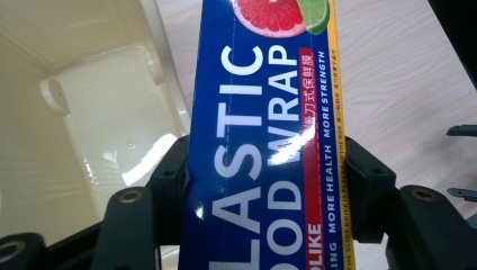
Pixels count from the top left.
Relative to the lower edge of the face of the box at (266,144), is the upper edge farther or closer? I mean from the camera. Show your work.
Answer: Normal (right, down, forward): [0.04, -0.26, -0.96]
Result: farther
